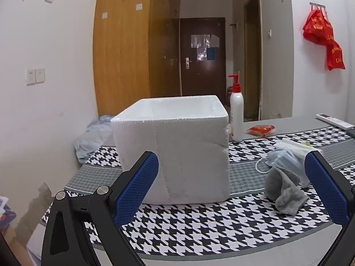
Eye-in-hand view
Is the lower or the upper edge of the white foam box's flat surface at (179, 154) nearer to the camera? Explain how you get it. Normal (right, down, forward): [-0.09, 0.37, -0.92]
Result: Upper.
